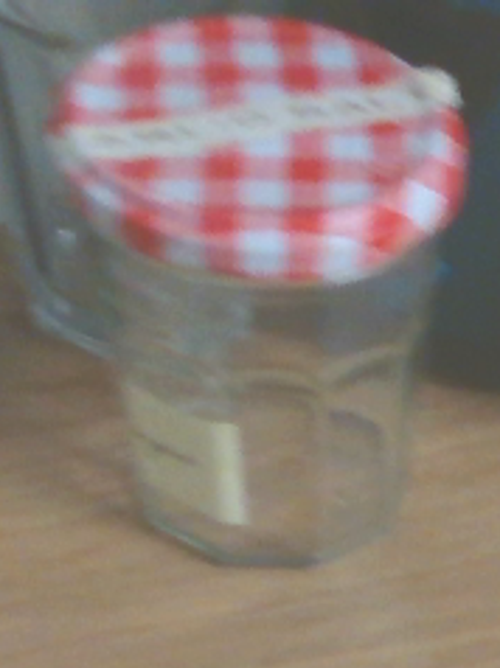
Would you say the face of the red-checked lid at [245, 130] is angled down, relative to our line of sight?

no

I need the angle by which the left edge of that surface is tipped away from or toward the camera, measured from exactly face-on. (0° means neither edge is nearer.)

toward the camera by 4°

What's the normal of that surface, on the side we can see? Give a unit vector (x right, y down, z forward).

(0.03, -0.78, -0.62)

